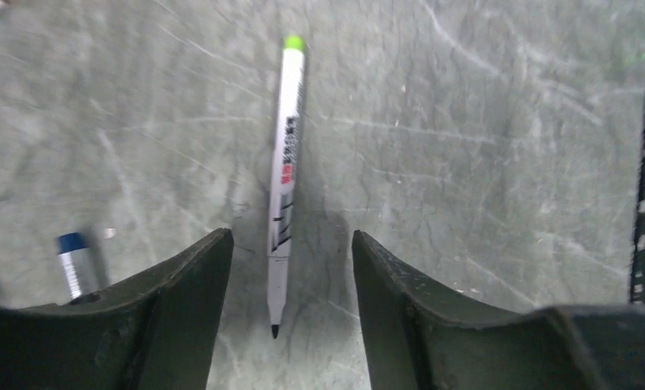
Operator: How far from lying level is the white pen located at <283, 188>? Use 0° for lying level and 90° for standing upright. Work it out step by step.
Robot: Ends: upper <294, 36>; lower <272, 338>
Axis, lower to upper (right, down, forward): [0.07, -1.00, 0.06]
Up: [0.13, -0.09, -0.99]
Result: 3°
